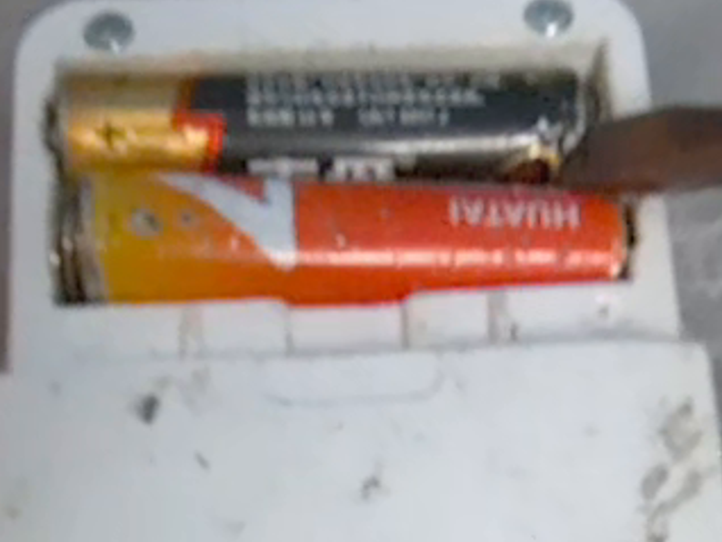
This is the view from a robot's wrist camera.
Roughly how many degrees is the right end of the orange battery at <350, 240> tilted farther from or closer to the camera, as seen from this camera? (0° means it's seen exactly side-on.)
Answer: Closer by 3 degrees
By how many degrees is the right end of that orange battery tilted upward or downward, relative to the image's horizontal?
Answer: 0 degrees
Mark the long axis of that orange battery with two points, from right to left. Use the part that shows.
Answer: <628, 243> and <66, 238>
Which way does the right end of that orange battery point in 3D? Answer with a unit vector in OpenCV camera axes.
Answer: x=1.00, y=0.00, z=-0.05
